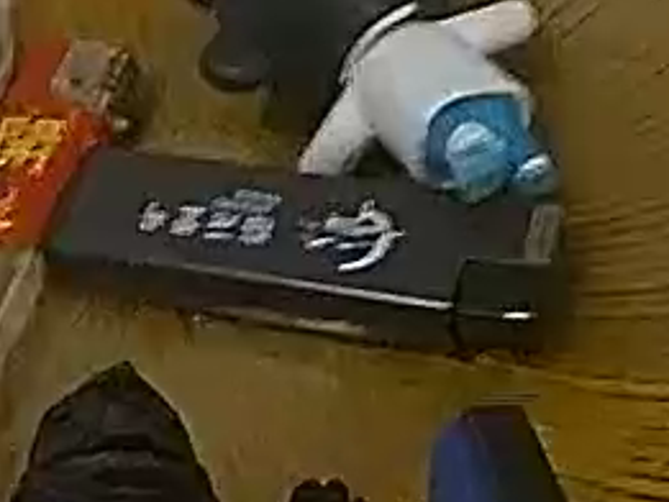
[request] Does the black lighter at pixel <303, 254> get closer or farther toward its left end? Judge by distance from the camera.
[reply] farther
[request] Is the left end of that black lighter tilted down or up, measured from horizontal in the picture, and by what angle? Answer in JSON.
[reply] {"direction": "up", "degrees": 10}
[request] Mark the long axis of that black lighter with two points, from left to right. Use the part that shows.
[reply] <46, 205> and <560, 299>
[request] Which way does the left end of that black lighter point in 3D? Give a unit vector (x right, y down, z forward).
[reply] x=-0.94, y=-0.17, z=0.29
